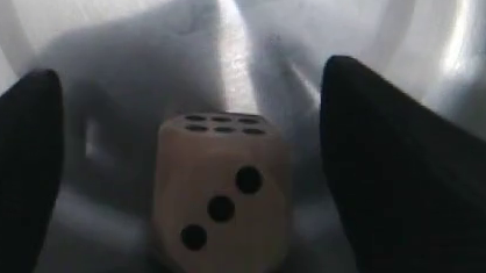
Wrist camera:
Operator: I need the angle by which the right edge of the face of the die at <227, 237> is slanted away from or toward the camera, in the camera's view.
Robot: away from the camera by 3 deg
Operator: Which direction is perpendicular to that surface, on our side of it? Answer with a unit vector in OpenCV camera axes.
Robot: (0.08, 0.06, -1.00)
